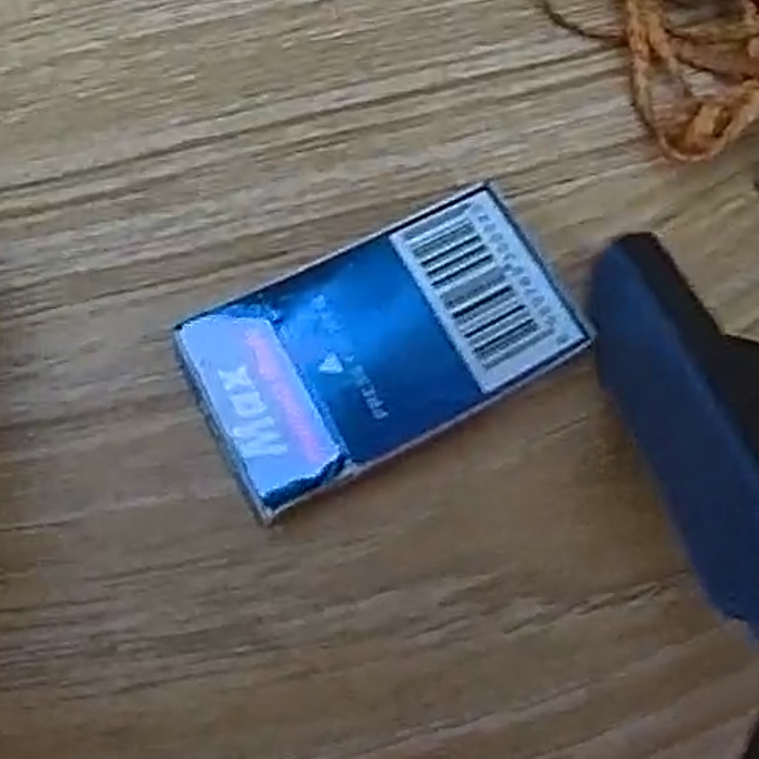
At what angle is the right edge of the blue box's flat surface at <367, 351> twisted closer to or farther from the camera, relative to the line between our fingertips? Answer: Closer by 1 degree.
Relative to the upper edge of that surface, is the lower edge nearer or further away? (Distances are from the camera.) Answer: Nearer.
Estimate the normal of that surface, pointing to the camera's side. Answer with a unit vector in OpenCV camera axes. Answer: [0.09, -0.27, -0.96]
